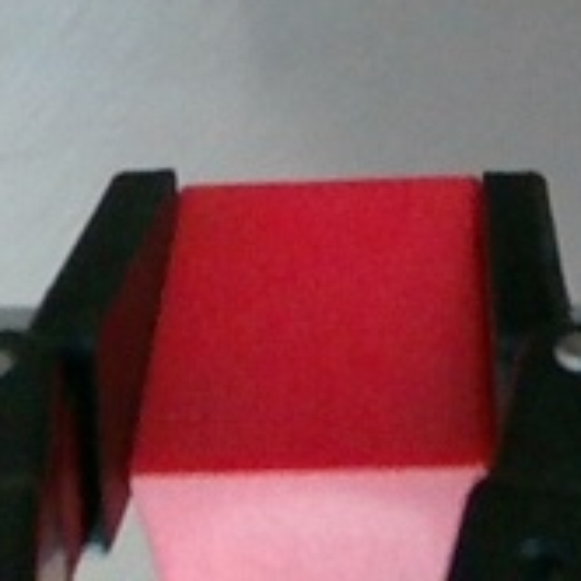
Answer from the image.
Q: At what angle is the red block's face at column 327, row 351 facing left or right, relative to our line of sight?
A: 8 deg left
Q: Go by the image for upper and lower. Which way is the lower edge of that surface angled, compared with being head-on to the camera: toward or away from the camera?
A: Toward
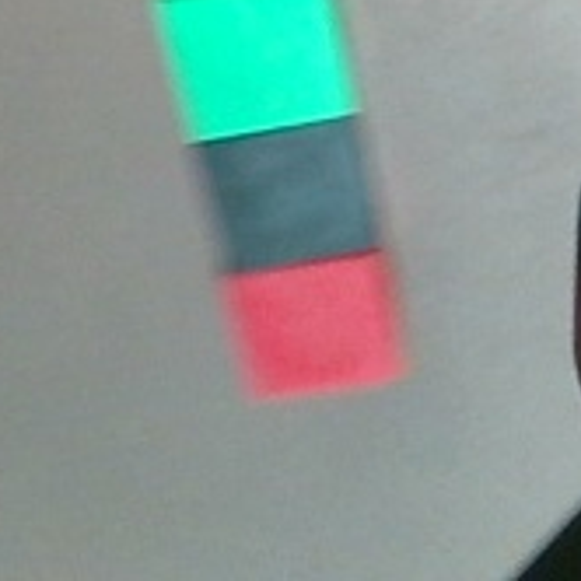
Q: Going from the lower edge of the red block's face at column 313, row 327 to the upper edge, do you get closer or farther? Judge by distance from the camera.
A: Closer
